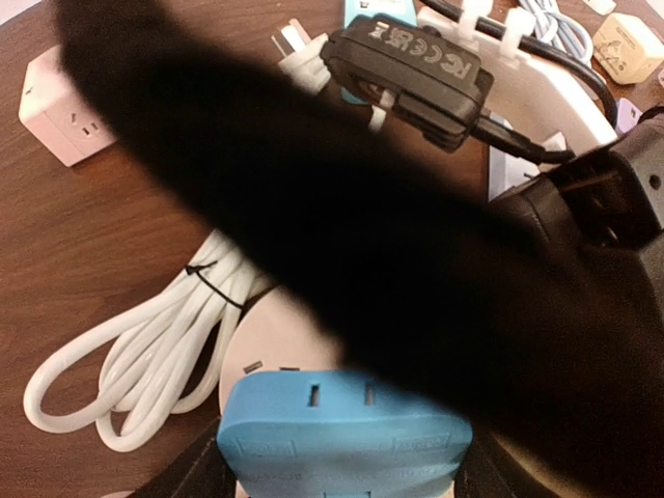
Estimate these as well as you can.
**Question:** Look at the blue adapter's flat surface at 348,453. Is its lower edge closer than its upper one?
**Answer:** No.

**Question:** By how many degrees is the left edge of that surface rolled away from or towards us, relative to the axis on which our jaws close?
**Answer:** 3 deg towards us.

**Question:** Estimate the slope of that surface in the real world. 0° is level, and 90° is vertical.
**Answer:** 32 deg.

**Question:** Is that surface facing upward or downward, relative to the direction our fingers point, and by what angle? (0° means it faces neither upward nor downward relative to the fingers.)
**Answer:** 9 deg upward.

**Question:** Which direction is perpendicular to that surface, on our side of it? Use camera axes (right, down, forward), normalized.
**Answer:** [0.02, 0.24, -0.97]

